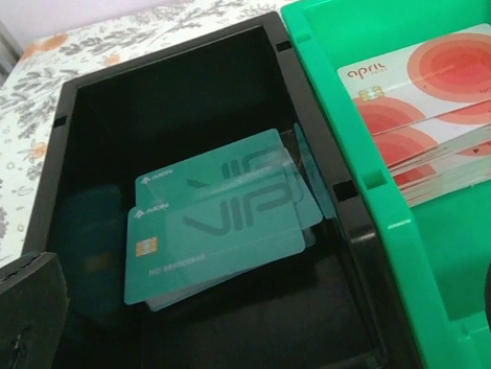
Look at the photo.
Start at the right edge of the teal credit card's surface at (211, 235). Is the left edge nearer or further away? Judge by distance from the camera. further away
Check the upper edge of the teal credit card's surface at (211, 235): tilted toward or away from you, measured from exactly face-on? away
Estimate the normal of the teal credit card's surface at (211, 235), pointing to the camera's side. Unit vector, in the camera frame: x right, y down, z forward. (-0.28, -0.58, -0.77)
